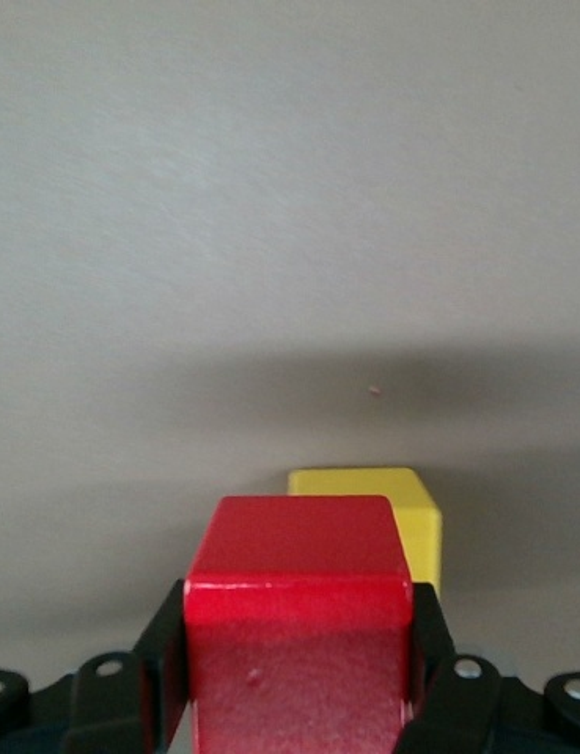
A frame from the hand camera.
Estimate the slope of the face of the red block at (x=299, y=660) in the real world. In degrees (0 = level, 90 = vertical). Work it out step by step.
Normal (right, down, forward): [-0.05, 0.11, -0.99]
Up: [-0.03, 0.16, -0.99]
Result: 3°
